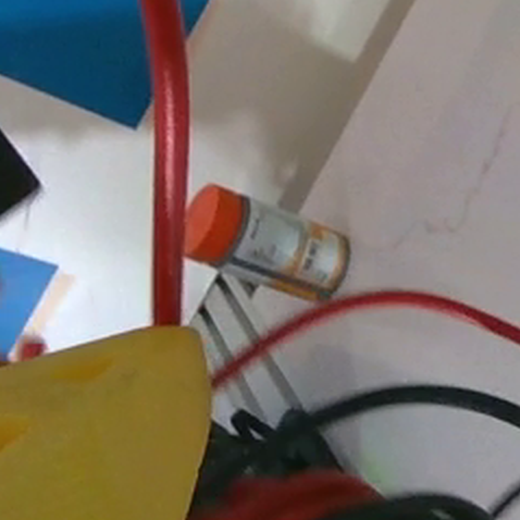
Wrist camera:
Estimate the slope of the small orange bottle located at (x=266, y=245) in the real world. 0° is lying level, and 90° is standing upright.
87°.

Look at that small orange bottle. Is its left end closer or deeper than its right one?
Closer.

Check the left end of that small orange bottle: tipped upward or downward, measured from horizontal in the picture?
Upward.

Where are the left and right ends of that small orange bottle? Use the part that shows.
(x=186, y=212) and (x=343, y=276)

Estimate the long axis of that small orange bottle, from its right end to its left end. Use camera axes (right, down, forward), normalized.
(-0.83, -0.36, -0.42)

